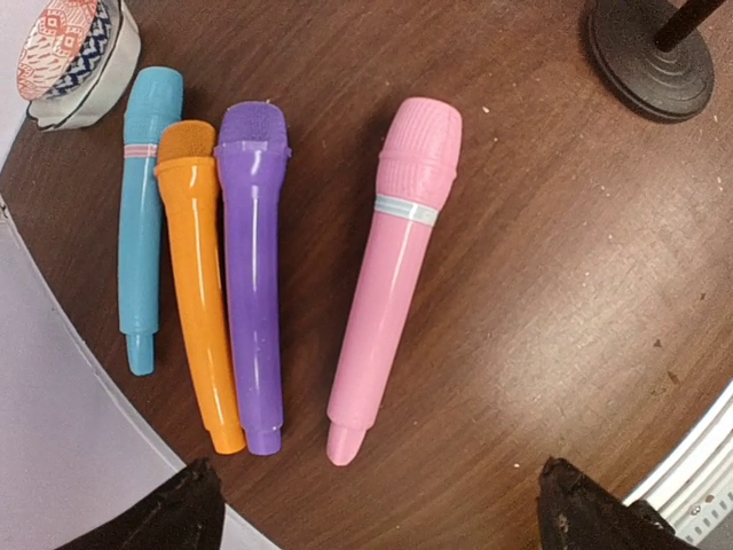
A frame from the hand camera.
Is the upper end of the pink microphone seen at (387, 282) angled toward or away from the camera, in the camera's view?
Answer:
toward
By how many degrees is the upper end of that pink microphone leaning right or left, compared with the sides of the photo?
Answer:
right by 15°
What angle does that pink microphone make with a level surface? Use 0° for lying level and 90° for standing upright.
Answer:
5°
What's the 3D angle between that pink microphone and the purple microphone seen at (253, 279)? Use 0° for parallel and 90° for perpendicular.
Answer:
13°
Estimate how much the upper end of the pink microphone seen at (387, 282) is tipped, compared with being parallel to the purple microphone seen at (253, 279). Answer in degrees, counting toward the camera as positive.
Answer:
0
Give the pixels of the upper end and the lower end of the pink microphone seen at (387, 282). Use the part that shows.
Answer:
(435, 100) and (337, 464)
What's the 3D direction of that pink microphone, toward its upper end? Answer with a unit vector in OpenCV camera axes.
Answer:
x=0.25, y=-0.95, z=-0.18
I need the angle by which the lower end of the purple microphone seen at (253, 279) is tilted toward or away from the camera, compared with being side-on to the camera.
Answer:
away by 12°
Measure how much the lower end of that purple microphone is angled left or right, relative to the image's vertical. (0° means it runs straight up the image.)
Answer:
right by 2°
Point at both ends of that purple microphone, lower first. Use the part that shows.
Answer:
(267, 455) and (256, 102)
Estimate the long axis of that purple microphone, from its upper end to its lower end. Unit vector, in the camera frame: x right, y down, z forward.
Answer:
x=-0.02, y=0.99, z=0.16
